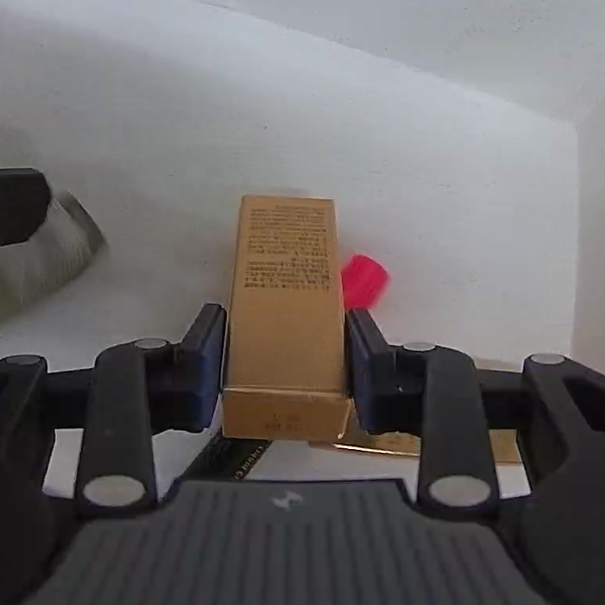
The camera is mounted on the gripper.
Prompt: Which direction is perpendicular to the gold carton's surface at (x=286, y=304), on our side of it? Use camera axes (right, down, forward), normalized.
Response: (0.04, -0.62, -0.78)

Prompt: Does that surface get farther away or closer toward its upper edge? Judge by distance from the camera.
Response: farther away

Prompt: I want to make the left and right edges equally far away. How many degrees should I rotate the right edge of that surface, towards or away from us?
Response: turn it towards us by 2°

